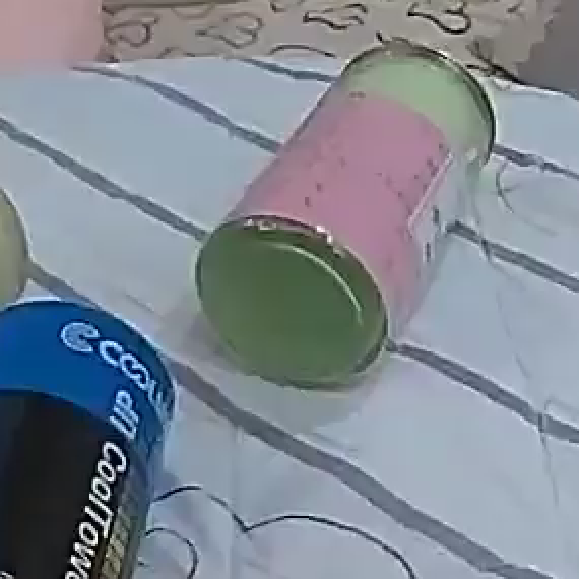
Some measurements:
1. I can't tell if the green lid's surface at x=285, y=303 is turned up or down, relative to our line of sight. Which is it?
Down
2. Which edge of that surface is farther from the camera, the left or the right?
The left edge
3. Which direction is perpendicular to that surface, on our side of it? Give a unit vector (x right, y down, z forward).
(-0.42, 0.49, -0.77)
